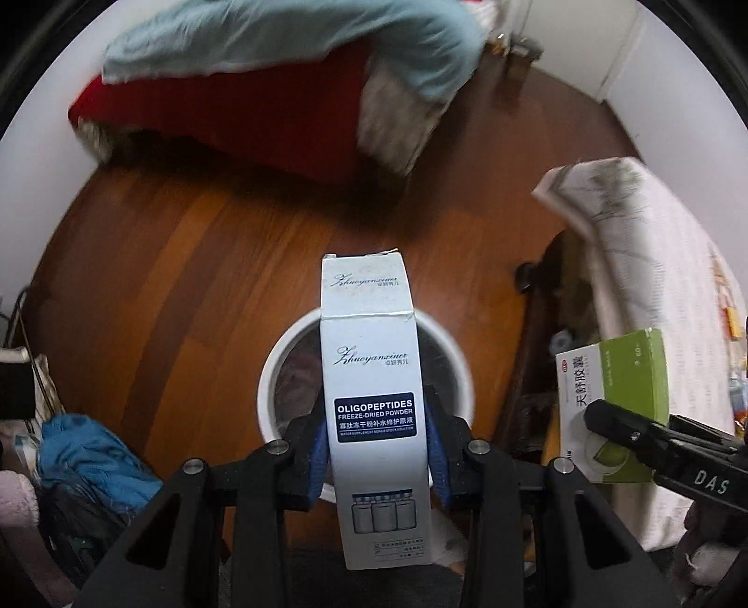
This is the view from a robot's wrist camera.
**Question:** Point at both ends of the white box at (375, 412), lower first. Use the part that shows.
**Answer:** (387, 568) and (364, 253)

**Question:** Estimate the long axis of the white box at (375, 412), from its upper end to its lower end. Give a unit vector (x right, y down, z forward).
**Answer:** [0.07, 0.97, -0.25]

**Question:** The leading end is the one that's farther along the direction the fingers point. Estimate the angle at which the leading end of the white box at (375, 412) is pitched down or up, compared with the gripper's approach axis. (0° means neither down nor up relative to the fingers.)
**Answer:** up by 63°

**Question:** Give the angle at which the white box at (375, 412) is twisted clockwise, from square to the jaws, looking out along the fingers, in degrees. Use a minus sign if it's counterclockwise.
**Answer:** -5

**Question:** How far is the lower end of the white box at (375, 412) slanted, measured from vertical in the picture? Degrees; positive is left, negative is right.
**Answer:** -4

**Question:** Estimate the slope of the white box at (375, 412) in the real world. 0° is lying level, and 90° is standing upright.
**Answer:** 7°

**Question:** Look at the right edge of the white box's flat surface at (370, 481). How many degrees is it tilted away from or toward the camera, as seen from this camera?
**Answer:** away by 2°

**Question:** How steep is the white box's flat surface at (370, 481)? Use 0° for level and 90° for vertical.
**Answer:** 7°

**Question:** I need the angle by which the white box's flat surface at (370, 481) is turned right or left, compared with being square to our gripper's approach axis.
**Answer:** right by 2°

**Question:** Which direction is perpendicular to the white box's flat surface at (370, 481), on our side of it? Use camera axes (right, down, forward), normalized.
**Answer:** [0.04, -0.24, -0.97]

